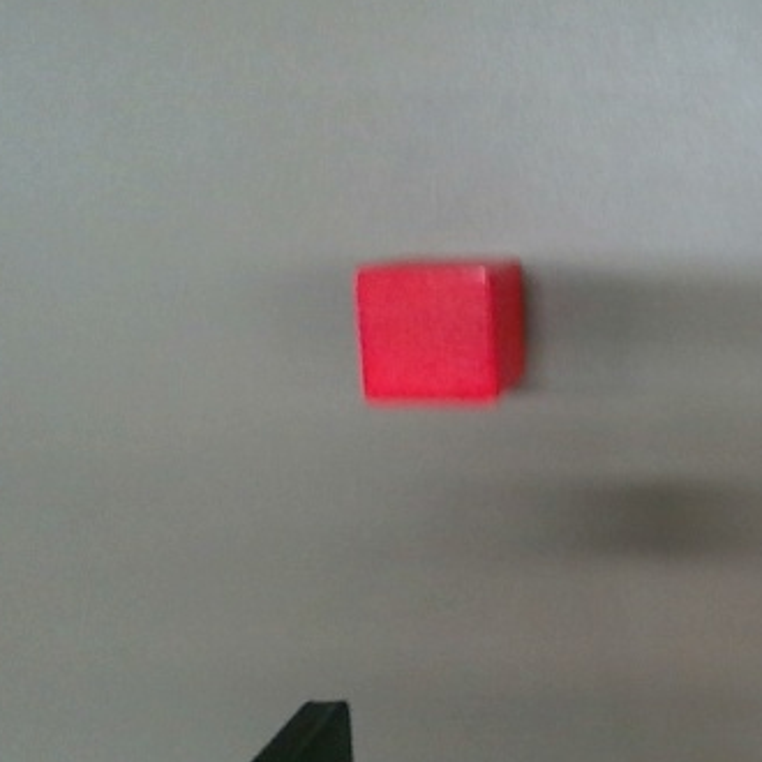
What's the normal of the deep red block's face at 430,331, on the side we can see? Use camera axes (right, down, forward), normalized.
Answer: x=-0.36, y=0.18, z=-0.91
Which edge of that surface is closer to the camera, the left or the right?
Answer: the right edge
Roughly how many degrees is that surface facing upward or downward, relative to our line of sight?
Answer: 8° downward
